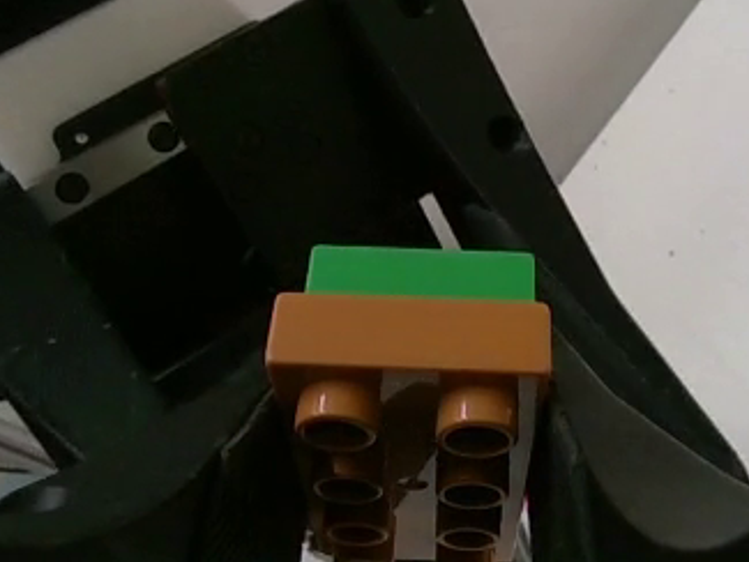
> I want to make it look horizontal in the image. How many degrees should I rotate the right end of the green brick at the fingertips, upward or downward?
Turn it 4° upward.
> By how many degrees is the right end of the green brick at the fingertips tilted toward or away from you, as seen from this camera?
3° toward me.
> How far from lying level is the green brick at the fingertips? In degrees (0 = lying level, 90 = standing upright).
53°.
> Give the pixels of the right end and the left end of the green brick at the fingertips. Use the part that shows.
(536,282) and (306,267)
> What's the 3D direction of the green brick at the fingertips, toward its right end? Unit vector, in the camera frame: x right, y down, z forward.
[0.99, 0.07, -0.11]
